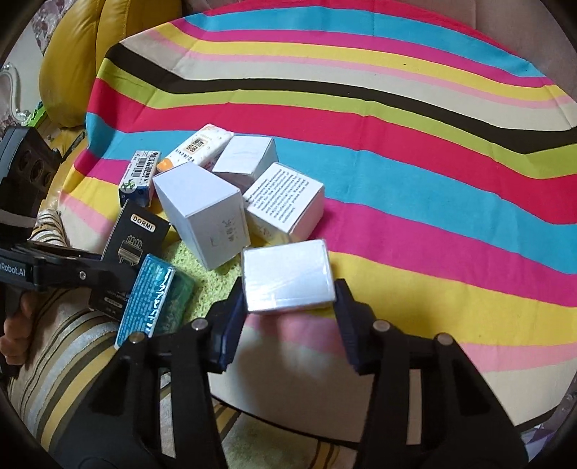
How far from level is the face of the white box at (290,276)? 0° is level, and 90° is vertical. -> 5°
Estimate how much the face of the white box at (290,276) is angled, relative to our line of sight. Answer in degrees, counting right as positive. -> -5
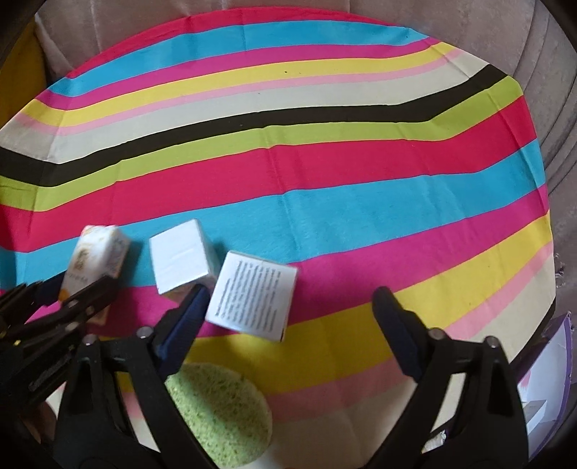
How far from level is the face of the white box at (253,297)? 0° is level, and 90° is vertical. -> 0°
